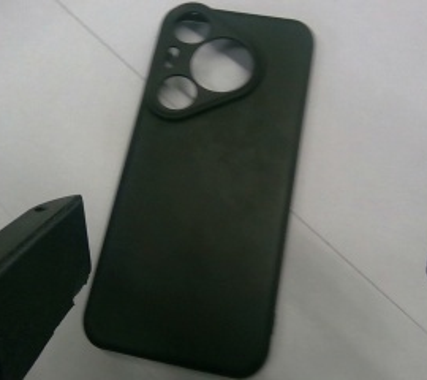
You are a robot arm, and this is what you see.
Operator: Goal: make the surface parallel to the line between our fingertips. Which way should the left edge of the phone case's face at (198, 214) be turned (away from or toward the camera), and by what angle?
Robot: Turn it toward the camera by 2°.
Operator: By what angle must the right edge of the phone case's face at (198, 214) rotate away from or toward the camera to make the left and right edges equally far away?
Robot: Turn it away from the camera by 6°.
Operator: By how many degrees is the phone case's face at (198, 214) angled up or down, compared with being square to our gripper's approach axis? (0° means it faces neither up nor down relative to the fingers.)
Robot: Up by 30°.
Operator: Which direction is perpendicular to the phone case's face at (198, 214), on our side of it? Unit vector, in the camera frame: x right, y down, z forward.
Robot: [-0.06, -0.20, -0.98]
